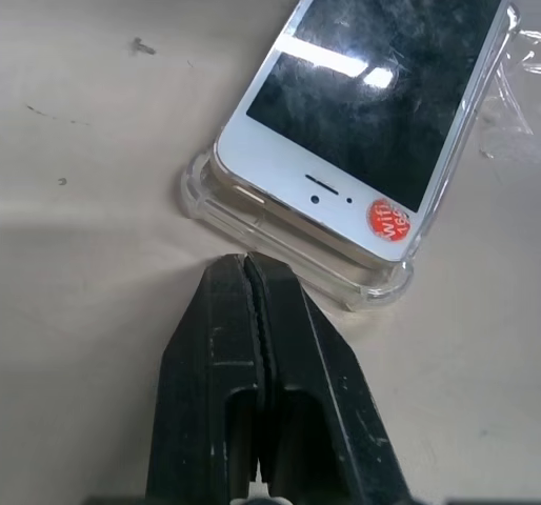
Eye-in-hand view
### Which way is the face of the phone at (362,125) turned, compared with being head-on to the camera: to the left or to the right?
right

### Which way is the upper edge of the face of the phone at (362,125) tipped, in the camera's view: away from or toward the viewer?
away

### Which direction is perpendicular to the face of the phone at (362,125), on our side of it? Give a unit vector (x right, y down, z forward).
x=0.26, y=-0.28, z=-0.92

